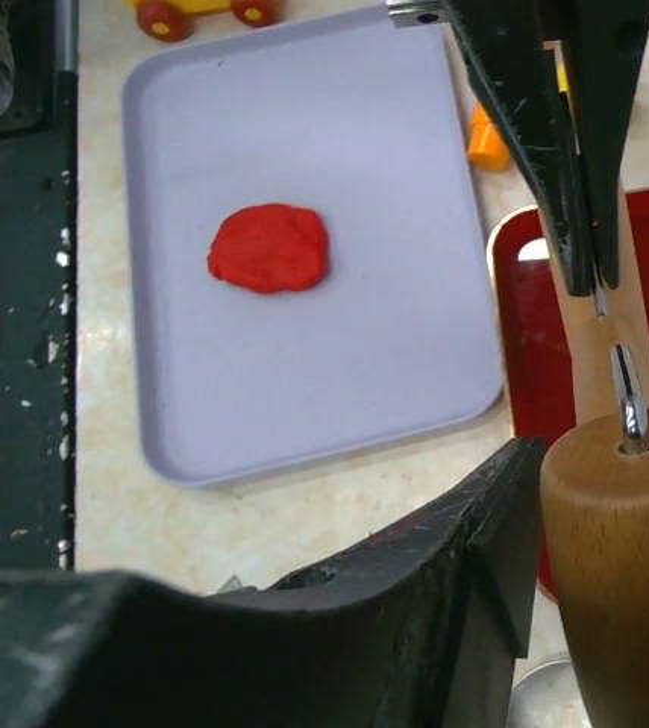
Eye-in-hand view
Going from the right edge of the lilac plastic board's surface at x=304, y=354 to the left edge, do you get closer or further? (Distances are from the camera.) further
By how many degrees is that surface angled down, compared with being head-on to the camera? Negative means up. -18
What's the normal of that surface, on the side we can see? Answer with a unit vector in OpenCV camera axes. [-0.43, -0.26, -0.87]
